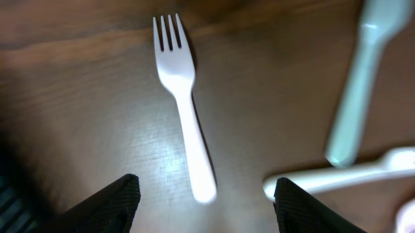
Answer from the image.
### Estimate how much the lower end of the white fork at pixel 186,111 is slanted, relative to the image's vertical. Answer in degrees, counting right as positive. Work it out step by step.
Ends: lower 207,203; upper 163,15
Result: 13

